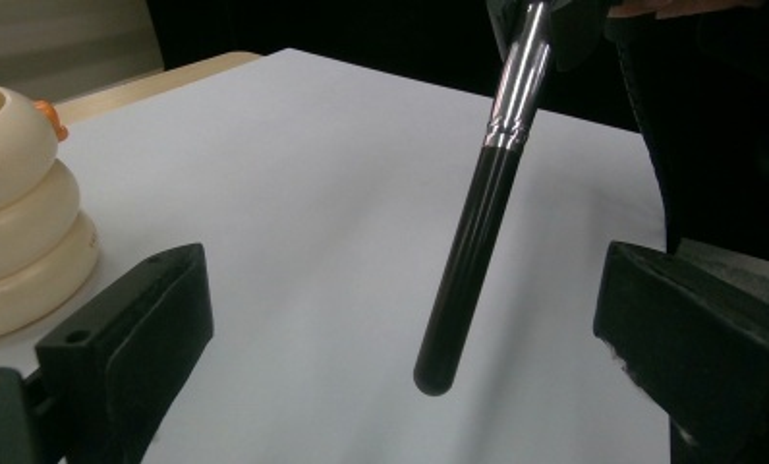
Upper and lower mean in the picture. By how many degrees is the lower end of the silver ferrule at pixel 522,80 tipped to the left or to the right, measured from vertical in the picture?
left by 15 deg

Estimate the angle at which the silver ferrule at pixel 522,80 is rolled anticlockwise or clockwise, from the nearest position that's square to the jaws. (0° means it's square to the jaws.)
clockwise by 18 deg

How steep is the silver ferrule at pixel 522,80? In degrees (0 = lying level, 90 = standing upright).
45 deg

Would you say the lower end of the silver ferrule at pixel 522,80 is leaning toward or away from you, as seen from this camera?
toward

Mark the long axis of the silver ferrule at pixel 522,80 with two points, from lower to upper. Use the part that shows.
504,149 and 543,2

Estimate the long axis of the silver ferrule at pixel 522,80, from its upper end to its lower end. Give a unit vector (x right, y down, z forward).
x=-0.28, y=0.95, z=-0.11

